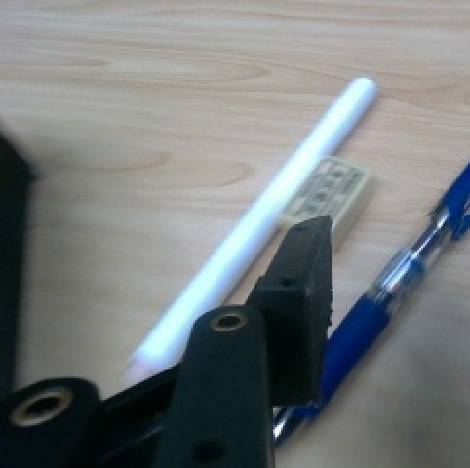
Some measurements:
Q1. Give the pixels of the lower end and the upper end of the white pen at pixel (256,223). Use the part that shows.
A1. (131,384) and (370,79)

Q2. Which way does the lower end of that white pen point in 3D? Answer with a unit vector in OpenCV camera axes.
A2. x=-0.58, y=0.76, z=-0.30

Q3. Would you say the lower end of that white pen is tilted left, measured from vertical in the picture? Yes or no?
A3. Yes.

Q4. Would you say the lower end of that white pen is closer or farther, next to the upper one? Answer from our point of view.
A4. Closer.

